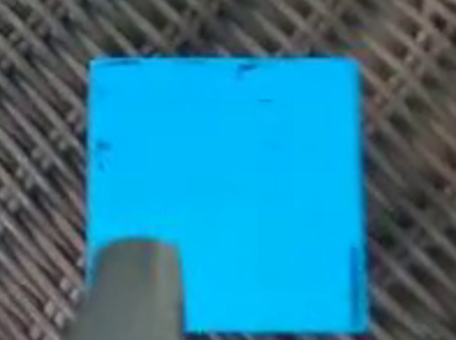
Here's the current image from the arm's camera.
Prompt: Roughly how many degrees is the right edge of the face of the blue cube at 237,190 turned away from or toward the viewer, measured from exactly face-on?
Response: away from the viewer by 5 degrees

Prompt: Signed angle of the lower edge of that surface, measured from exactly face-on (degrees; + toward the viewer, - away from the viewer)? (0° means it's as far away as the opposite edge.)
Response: 3

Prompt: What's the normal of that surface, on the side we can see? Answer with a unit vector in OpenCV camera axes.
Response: x=0.09, y=-0.07, z=-0.99

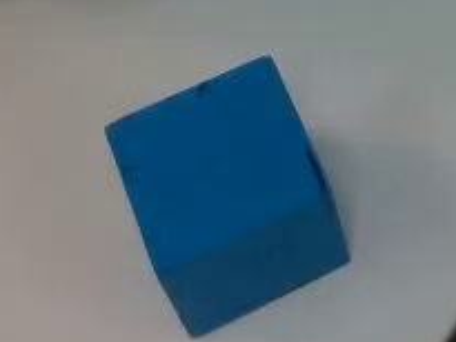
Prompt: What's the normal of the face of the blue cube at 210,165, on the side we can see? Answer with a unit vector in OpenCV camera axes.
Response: x=-0.19, y=-0.46, z=-0.87

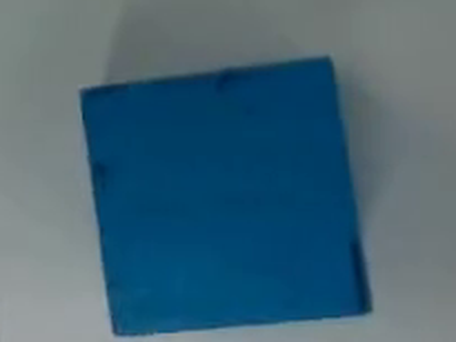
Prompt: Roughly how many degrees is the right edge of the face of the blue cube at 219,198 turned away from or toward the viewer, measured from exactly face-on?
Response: 0 degrees

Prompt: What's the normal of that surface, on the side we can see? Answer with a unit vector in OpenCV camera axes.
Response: x=0.01, y=0.02, z=-1.00

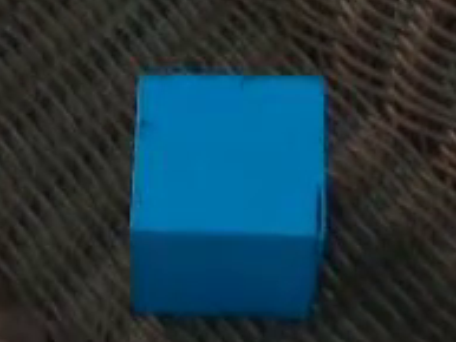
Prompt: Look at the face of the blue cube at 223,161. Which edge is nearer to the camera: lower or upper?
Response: the lower edge

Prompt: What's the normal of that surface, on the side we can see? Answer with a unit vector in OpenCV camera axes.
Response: x=0.03, y=-0.52, z=-0.85

